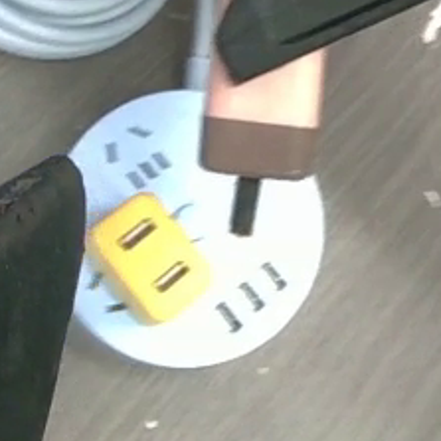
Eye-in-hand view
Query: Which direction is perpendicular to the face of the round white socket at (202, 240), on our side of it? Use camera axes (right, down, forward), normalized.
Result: x=0.22, y=-0.13, z=-0.97
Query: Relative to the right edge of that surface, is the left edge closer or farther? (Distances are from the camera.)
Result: closer
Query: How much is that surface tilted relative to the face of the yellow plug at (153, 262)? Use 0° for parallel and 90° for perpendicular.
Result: 1 degree
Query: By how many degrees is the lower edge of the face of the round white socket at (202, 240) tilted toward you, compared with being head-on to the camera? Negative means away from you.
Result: 7
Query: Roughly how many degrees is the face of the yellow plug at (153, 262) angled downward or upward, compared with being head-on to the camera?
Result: up by 5 degrees
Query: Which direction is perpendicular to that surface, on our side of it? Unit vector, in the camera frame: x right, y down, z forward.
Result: x=0.21, y=-0.13, z=-0.97
